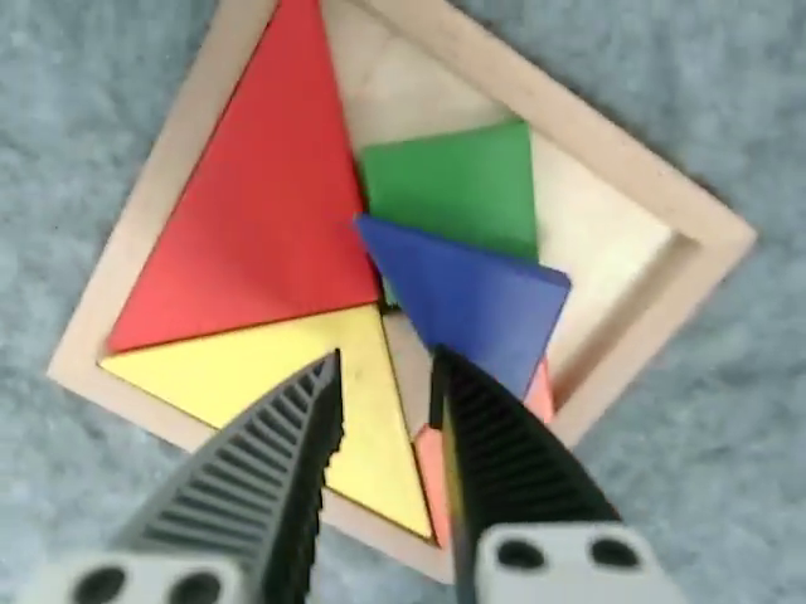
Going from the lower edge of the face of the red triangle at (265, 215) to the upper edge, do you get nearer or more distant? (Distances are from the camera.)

nearer

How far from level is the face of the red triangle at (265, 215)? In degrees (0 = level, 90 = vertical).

1 degree

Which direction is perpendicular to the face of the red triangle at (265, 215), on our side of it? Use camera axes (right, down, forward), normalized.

(-0.04, 0.33, -0.94)

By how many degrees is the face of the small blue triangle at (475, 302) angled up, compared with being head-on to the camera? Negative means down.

-21

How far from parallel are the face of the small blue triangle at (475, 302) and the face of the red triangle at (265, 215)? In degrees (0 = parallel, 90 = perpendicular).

3 degrees

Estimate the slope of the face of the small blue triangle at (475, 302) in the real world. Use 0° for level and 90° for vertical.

4 degrees

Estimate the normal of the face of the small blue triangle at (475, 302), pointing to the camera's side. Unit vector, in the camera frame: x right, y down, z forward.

(-0.07, 0.36, -0.93)

